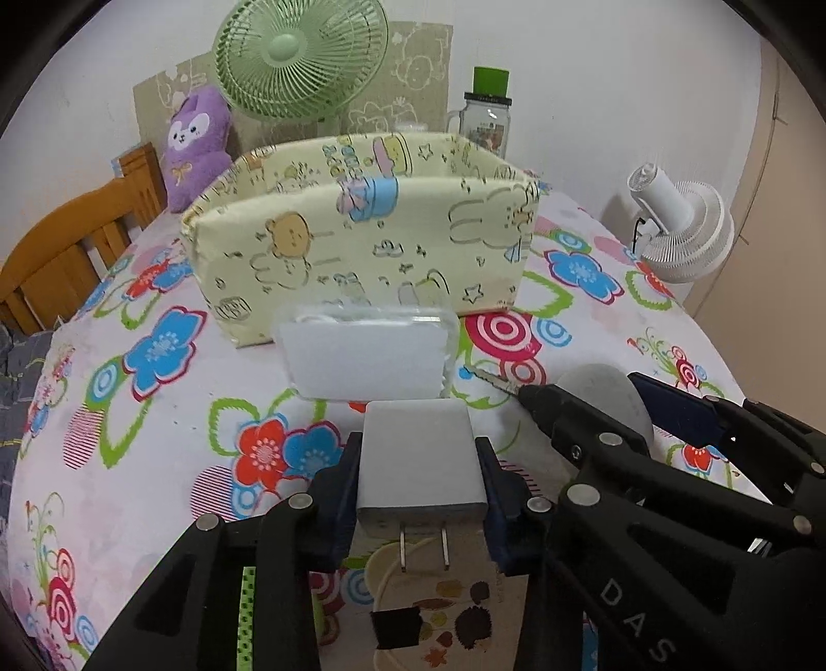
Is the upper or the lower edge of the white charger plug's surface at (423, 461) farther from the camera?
the upper edge

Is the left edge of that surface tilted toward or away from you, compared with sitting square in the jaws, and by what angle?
away from me by 1°

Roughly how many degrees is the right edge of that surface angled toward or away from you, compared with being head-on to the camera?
away from me by 1°

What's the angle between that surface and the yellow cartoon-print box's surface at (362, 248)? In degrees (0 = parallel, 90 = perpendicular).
76°

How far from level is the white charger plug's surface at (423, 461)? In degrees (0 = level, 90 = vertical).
14°

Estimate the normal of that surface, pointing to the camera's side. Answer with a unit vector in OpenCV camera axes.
[-0.01, -0.84, -0.54]

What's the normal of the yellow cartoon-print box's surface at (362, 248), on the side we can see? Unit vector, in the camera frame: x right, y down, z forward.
[0.24, 0.71, -0.66]

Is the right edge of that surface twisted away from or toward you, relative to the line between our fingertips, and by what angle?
away from me by 14°

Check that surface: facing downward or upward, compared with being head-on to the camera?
downward

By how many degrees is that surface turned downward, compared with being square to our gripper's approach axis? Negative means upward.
36

